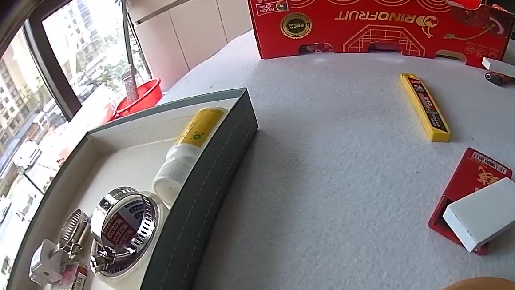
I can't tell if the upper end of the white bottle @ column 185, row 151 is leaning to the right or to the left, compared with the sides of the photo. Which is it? To the right.
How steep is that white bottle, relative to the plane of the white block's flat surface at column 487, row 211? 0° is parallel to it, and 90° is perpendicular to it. 2°.
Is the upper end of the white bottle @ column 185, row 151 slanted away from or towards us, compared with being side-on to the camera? Away from us.
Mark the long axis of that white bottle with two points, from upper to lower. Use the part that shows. column 215, row 103 and column 159, row 202
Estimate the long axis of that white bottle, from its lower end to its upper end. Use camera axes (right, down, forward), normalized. [0.29, -0.71, 0.64]
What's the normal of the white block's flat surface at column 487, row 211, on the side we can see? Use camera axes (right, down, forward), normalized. [-0.28, -0.74, -0.62]
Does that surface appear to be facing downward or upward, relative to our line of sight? Upward.
